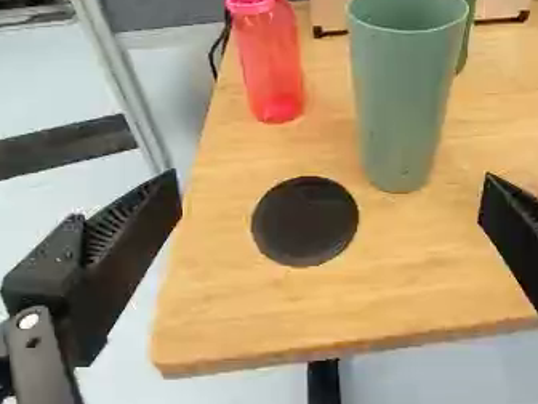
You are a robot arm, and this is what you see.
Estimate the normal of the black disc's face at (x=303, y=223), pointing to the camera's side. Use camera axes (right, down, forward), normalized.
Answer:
(-0.16, -0.64, -0.75)
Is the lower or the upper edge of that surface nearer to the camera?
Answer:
lower
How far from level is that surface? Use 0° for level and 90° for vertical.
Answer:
1°
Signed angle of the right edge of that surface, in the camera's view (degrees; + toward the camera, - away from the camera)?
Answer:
8
